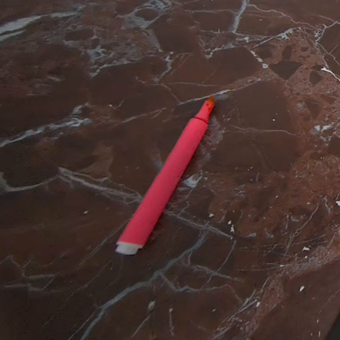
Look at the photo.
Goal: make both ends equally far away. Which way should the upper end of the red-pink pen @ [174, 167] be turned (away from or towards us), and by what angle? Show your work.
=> Ends: upper [213, 97]; lower [125, 254]
Axis, lower to upper (right, down, forward): (0.38, -0.90, 0.19)
Result: Turn it 12° towards us.
